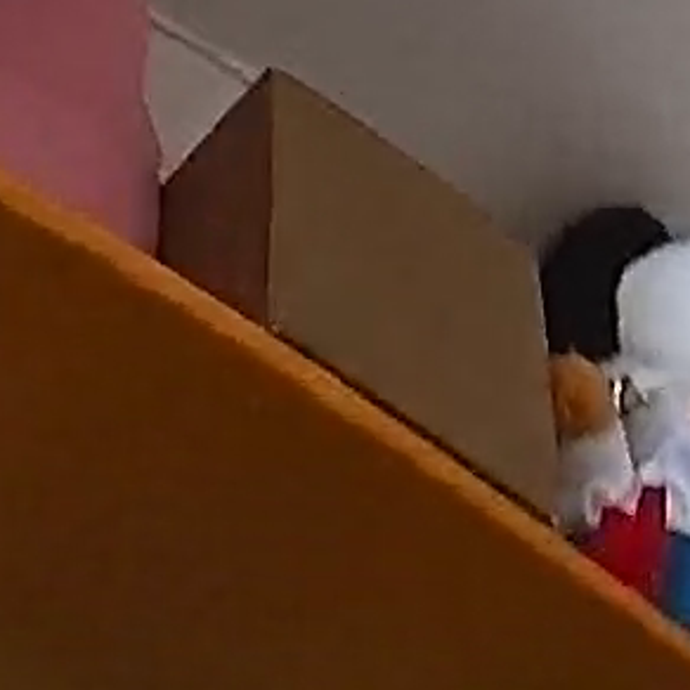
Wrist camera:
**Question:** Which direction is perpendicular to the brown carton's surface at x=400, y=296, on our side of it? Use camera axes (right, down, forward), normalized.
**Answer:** (0.65, -0.54, -0.54)

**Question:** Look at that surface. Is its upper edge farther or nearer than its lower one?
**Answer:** Farther.

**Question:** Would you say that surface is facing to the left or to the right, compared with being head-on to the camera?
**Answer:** Right.

